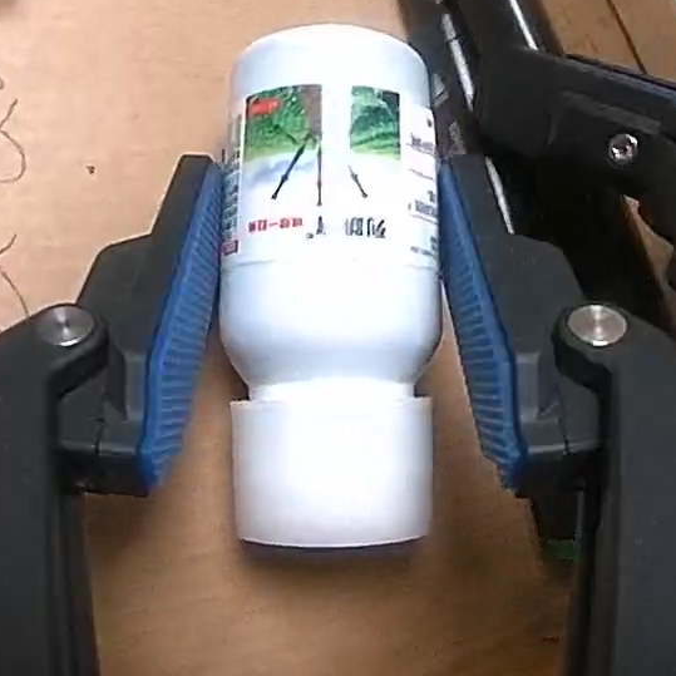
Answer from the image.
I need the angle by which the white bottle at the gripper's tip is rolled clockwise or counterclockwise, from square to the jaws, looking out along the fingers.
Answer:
Clockwise by 2°
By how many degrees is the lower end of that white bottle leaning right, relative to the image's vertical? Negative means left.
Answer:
-1
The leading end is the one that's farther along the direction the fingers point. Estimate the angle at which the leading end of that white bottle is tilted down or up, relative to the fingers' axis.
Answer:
Up by 46°
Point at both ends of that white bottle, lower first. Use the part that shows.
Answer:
<327, 547> and <337, 25>
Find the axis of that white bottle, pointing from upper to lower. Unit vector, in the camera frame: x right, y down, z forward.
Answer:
[-0.02, 1.00, -0.04]
